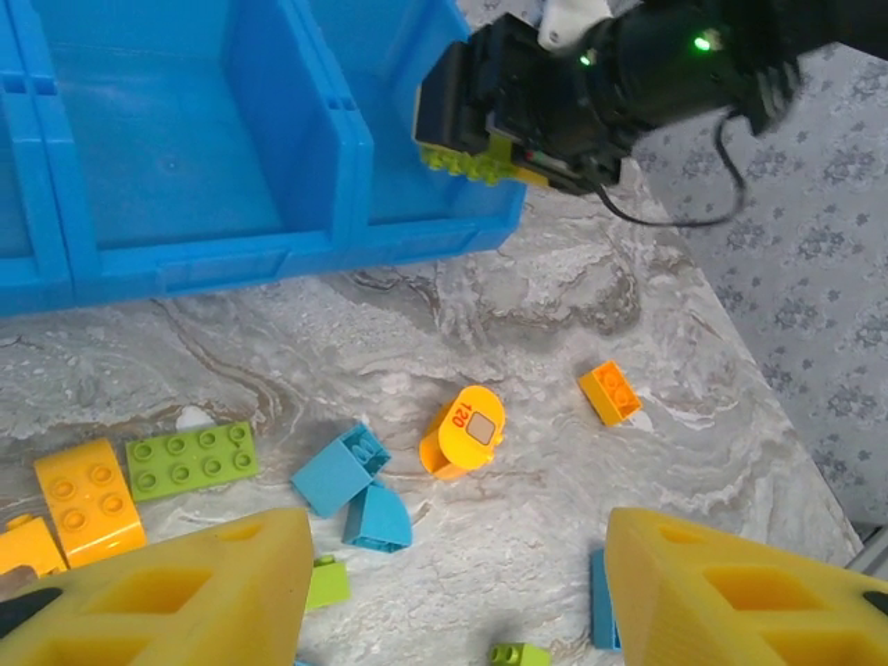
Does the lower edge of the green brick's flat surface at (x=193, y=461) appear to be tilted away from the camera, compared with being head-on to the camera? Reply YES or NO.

NO

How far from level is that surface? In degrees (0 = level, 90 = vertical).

2 deg

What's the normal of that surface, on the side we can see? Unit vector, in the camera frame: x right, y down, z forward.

x=0.46, y=-0.42, z=-0.78

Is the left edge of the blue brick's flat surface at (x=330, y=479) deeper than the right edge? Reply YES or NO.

YES

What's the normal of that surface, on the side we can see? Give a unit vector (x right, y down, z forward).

x=-0.15, y=0.06, z=-0.99

